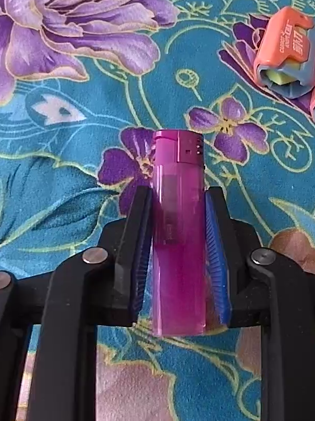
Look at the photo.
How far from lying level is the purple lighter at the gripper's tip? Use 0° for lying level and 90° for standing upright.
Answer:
13 deg
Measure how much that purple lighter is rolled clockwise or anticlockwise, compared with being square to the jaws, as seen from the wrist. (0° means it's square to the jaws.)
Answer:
0 deg
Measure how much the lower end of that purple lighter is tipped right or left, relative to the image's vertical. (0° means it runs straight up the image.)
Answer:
0 deg
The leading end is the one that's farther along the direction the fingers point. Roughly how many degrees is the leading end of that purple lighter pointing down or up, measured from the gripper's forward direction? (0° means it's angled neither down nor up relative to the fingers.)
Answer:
53 deg up
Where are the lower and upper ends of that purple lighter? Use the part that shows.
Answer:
(179, 336) and (178, 129)
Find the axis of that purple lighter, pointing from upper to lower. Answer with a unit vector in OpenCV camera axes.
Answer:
(-0.01, 1.00, -0.07)
